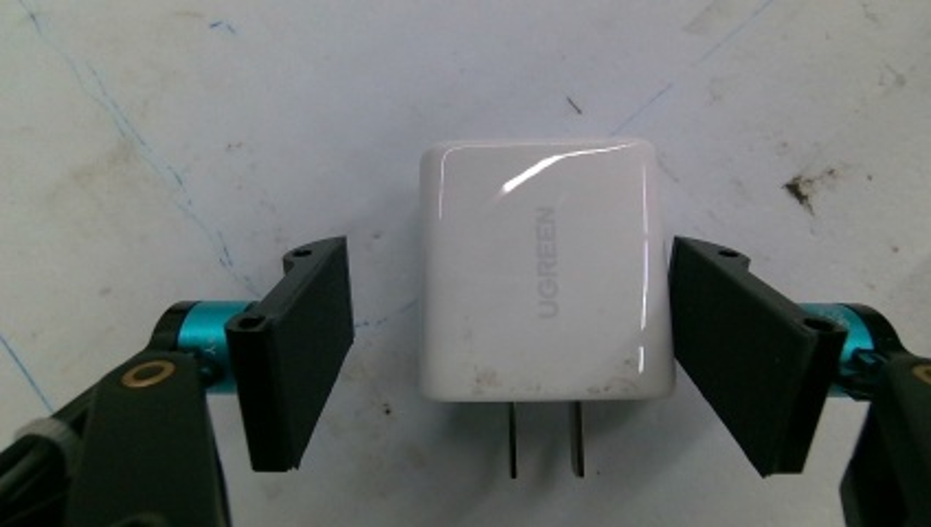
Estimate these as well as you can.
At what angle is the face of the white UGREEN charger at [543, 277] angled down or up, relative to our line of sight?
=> 8° up.
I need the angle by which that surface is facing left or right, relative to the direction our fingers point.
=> 2° left.
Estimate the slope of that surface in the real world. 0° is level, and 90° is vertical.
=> 0°.
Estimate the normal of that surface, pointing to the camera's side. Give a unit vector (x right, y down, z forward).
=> [-0.04, -0.17, -0.98]
